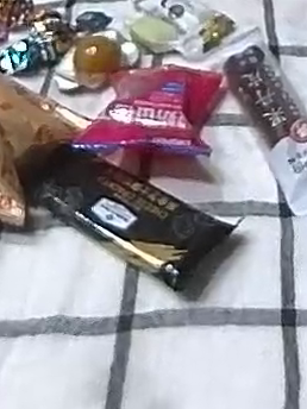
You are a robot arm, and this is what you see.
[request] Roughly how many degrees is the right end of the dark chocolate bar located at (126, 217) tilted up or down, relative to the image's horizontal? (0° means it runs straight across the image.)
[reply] Down by 32°.
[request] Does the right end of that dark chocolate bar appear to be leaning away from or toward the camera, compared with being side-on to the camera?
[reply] Toward.
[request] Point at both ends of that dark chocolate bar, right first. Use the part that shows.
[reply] (210, 268) and (45, 163)
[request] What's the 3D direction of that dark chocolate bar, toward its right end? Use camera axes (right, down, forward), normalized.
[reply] (0.75, 0.47, -0.46)
